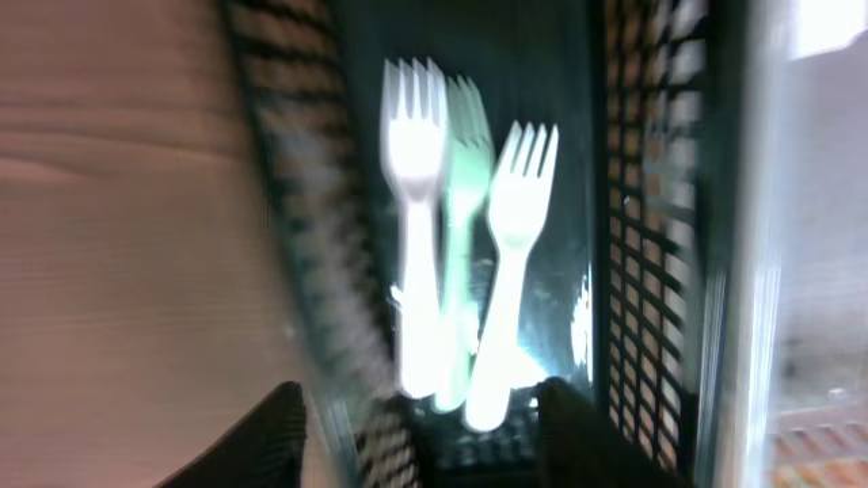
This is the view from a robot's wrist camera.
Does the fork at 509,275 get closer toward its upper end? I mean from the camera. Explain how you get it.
Ends: upper 533,122; lower 483,432
Axis, lower to upper (right, down, forward): (0.08, -0.93, -0.36)
Result: yes
